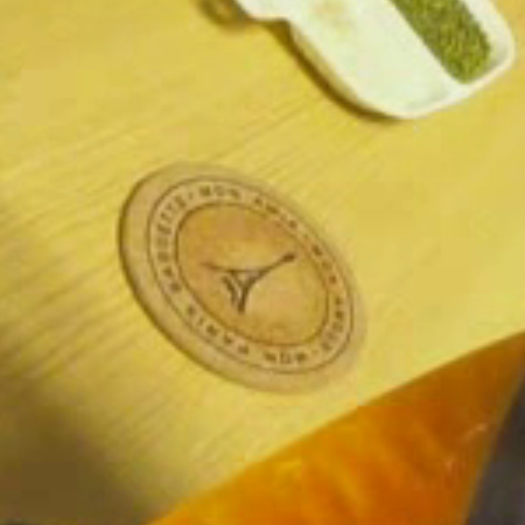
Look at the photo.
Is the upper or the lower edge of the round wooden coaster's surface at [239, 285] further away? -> Upper.
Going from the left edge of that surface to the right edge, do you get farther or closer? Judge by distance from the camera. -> Farther.
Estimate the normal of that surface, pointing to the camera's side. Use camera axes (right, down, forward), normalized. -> [0.46, -0.48, -0.75]
